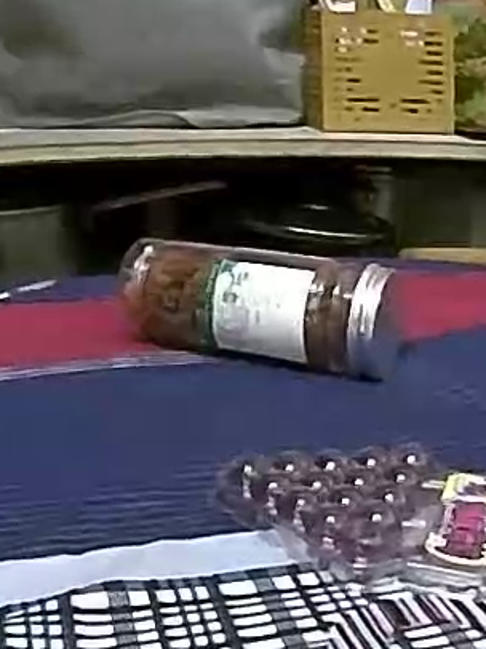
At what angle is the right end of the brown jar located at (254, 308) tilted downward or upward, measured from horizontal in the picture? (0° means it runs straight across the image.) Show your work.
Ends: right (390, 325); left (116, 293)
Result: Downward by 7 degrees
